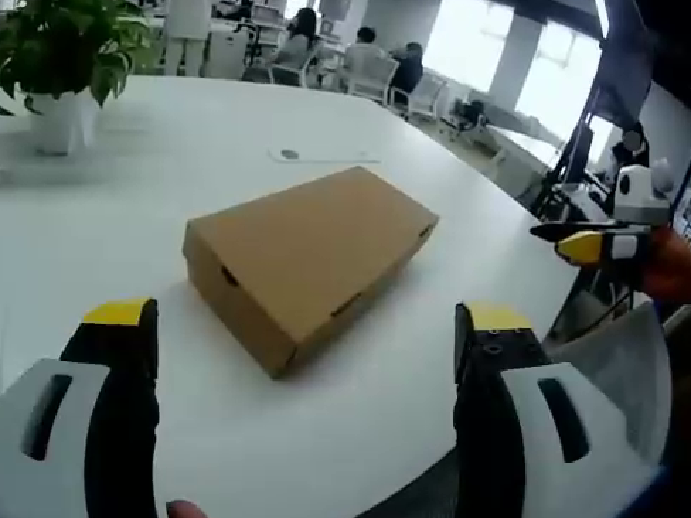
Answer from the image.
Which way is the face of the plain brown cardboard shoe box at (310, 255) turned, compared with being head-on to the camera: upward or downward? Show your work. Normal (right, down, forward): x=0.33, y=-0.67, z=-0.66
Result: Up
